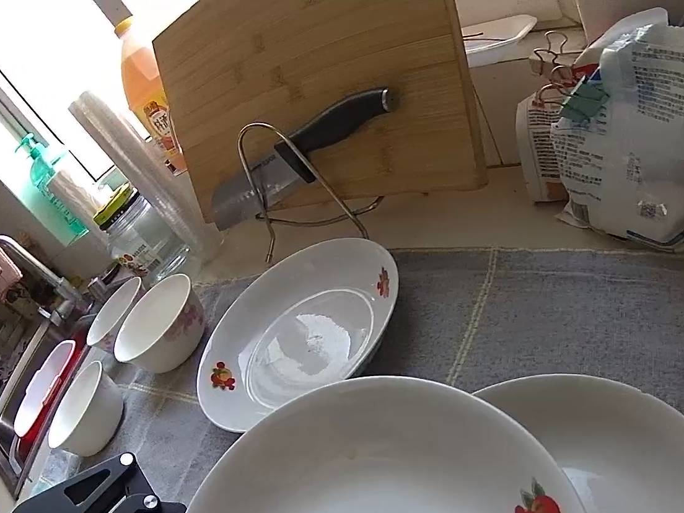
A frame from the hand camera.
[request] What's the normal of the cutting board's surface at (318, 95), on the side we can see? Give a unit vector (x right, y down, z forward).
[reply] x=-0.63, y=0.38, z=-0.68
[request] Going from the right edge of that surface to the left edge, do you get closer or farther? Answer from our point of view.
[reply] farther
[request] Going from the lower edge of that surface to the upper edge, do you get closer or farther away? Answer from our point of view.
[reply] closer
